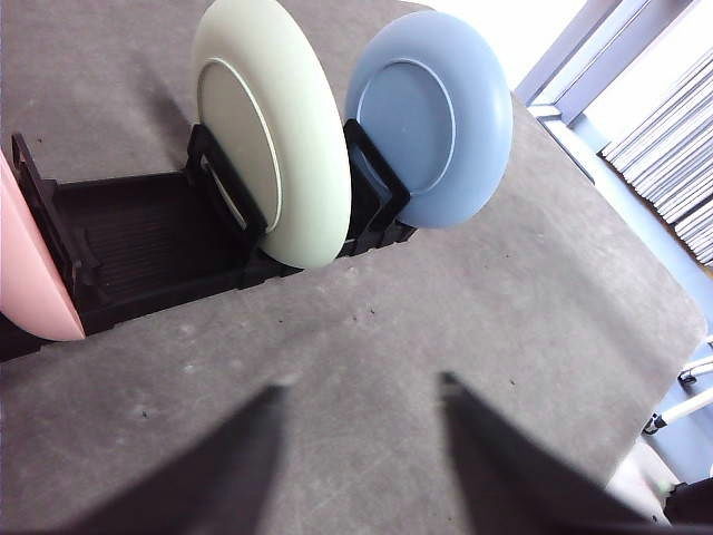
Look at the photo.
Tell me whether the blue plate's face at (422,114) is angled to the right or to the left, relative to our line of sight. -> left
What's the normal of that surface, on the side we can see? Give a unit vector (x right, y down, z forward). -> x=-0.76, y=0.26, z=-0.60
